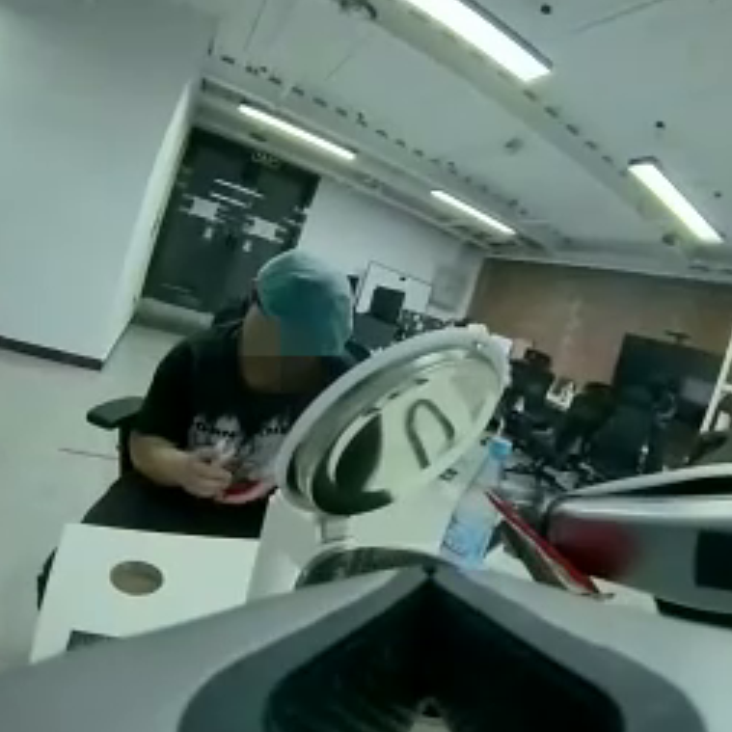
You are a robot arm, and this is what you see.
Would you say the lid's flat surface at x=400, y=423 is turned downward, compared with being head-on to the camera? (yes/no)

yes

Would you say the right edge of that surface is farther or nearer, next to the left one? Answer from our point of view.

farther

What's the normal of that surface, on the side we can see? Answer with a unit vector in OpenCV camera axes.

[0.49, 0.61, -0.62]

